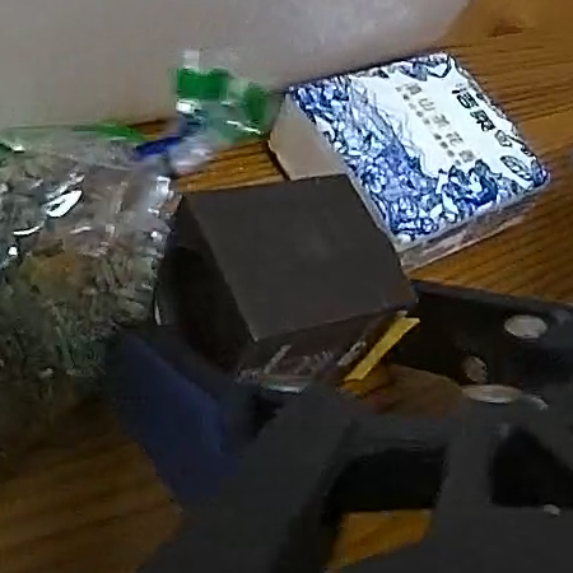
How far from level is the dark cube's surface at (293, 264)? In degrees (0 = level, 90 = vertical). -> 0 degrees
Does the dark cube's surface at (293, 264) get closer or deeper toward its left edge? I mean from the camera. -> Closer
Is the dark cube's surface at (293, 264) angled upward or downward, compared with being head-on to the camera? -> Upward
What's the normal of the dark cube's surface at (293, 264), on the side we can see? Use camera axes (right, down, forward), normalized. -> (0.42, -0.56, -0.71)
